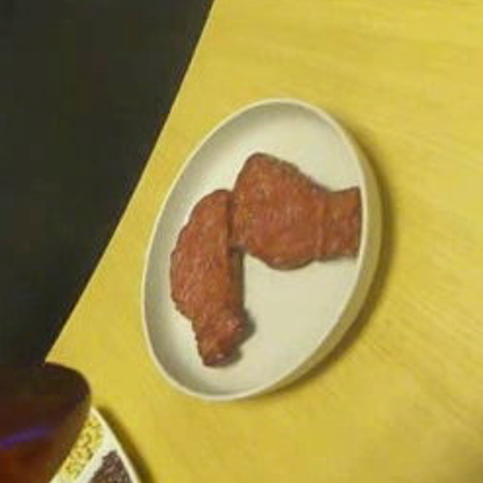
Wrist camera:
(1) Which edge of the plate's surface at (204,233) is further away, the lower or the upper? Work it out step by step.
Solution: Normal (right, down, forward): x=-0.67, y=-0.17, z=-0.72
Result: The upper edge.
